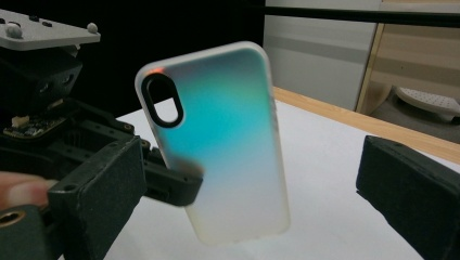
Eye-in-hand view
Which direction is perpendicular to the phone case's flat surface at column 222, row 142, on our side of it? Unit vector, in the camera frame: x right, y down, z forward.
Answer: x=0.02, y=0.45, z=-0.89
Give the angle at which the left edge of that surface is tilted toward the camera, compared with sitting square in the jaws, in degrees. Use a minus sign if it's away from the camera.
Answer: 1
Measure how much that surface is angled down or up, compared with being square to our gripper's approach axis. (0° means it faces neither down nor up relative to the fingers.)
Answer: 9° down
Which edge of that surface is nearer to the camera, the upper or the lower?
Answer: the upper edge
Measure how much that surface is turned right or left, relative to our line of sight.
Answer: 0°
